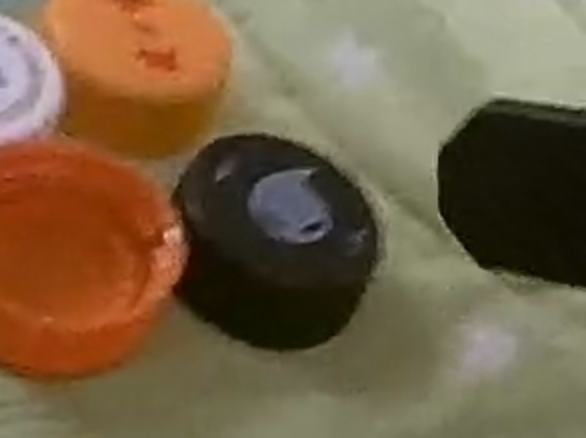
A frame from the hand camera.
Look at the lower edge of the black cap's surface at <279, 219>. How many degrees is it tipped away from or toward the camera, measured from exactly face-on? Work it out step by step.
Normal (right, down, forward): x=0.34, y=-0.66, z=-0.67
Result: toward by 44 degrees

